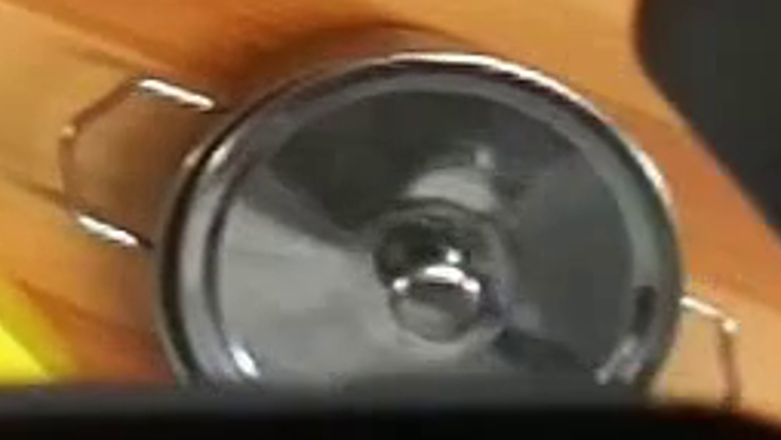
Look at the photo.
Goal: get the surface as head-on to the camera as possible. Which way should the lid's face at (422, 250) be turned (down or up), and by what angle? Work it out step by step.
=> Normal (right, down, forward): [0.17, 0.46, -0.87]
Result: Turn it 28 deg up
